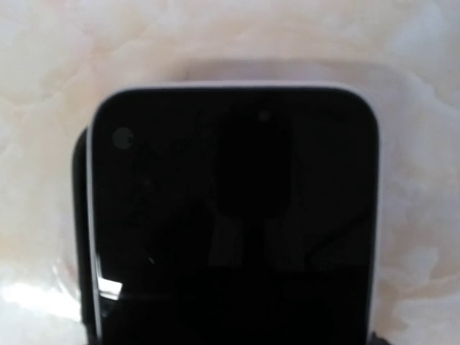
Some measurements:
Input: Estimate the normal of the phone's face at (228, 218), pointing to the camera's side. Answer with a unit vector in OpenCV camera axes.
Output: x=-0.04, y=0.09, z=-1.00
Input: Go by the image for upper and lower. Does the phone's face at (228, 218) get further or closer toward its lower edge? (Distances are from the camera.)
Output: Further
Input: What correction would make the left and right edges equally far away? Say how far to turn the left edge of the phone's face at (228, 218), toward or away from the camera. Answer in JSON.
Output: {"turn": "toward", "degrees": 3}
